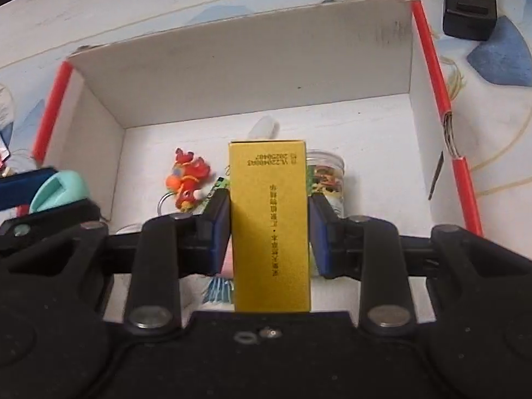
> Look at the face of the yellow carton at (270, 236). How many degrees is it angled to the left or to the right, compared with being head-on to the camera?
0 deg
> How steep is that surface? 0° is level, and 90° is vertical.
24 deg
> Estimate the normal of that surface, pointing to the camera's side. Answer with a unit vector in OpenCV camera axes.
[0.00, -0.02, -1.00]
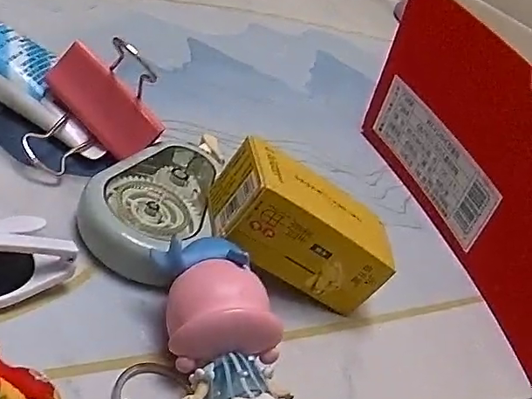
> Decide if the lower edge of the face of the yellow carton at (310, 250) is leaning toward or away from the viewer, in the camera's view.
away from the viewer
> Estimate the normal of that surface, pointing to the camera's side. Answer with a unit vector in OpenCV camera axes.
[0.17, 0.62, -0.77]
